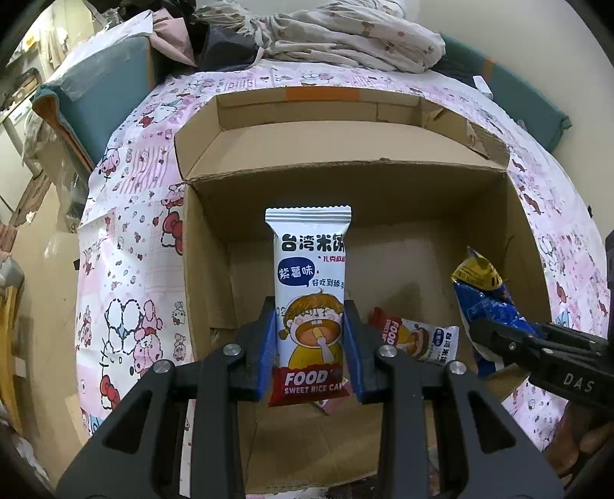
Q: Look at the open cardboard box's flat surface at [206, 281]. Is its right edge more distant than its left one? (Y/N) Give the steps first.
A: Normal (right, down, forward): (0.98, -0.15, 0.13)
Result: Y
